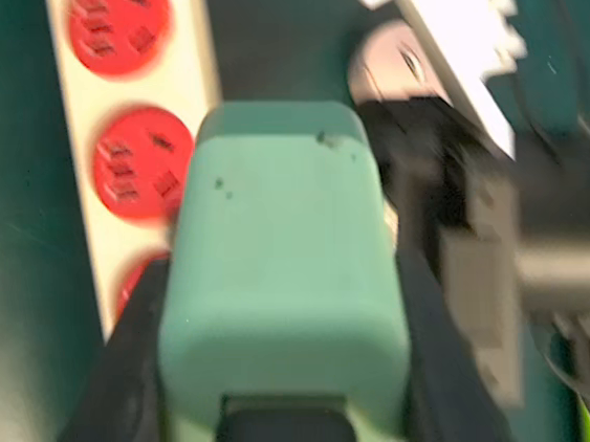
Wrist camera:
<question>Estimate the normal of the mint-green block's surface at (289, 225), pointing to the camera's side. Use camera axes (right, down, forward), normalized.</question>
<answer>[0.01, -0.71, -0.70]</answer>
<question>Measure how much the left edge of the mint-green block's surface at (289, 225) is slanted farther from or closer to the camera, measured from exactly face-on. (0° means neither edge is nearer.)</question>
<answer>0°</answer>
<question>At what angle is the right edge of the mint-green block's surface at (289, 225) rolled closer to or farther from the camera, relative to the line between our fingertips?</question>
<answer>0°</answer>
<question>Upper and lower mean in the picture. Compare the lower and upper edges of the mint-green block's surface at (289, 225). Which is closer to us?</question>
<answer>lower</answer>
